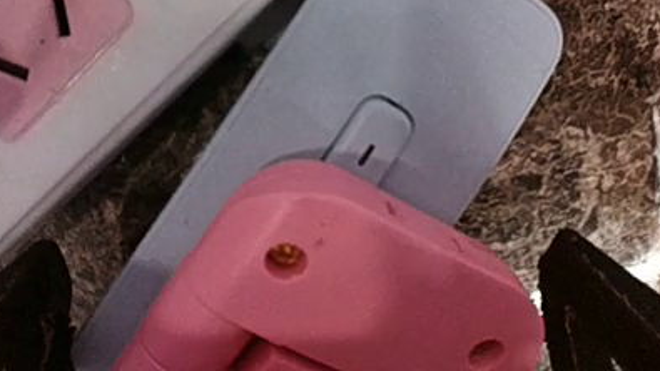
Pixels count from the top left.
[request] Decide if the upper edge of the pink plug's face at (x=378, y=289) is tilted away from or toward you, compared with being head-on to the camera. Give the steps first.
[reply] Normal (right, down, forward): x=0.07, y=0.29, z=-0.95
Result: toward me
